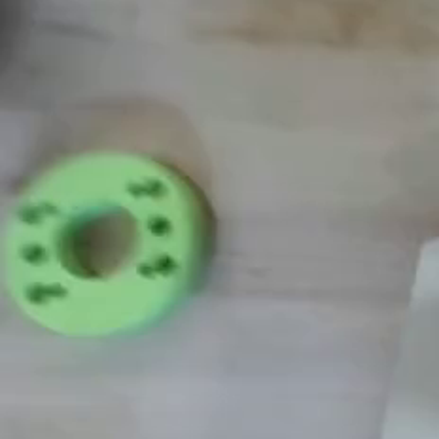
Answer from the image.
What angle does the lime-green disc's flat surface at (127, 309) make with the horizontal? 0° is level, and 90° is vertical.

1°.

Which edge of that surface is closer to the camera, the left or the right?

Right.

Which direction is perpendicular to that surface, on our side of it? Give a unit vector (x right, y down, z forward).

(-0.38, -0.15, -0.92)

